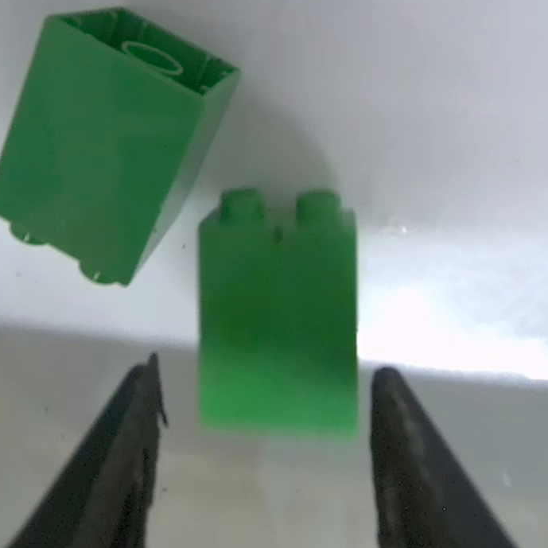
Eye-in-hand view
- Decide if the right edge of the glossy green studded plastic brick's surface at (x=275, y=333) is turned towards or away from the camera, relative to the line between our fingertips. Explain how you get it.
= Normal (right, down, forward): (-0.17, 0.42, -0.89)
Line between the fingertips: (1.00, -0.01, 0.02)
Result: towards
